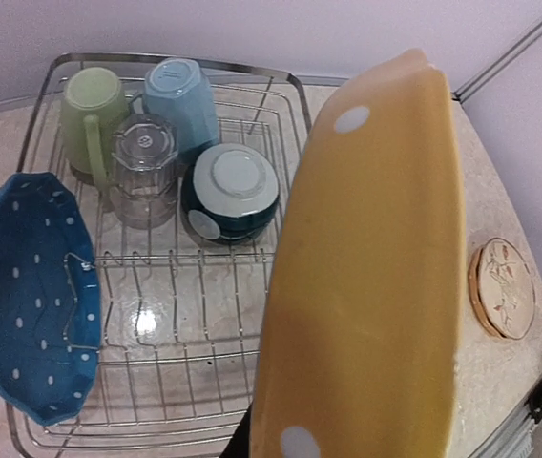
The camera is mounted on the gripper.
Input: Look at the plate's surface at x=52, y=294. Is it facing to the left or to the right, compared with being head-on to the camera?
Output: To the right.
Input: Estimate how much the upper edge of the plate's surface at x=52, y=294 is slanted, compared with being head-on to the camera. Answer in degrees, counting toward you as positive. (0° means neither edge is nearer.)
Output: -4
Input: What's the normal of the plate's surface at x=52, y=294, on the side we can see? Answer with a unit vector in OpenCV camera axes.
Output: [1.00, -0.08, 0.06]
